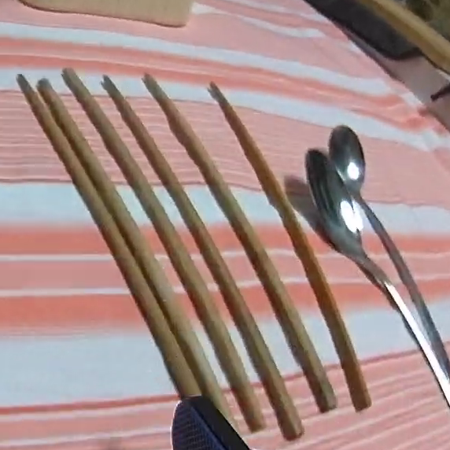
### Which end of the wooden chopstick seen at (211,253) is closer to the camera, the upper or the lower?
The lower end.

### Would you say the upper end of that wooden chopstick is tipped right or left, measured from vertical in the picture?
Left.

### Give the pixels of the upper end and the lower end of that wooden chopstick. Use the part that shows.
(103,78) and (294,439)

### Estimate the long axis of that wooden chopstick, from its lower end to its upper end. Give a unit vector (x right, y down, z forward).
(-0.45, -0.72, 0.53)

